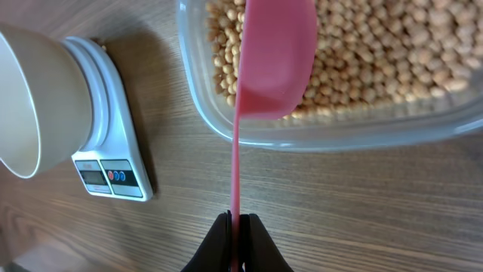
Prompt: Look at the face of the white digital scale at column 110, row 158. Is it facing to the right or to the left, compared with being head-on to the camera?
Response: left

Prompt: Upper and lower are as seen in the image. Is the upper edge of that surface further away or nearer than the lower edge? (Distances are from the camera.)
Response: nearer

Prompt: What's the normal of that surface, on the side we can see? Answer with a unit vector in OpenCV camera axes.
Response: (-0.47, 0.35, -0.81)

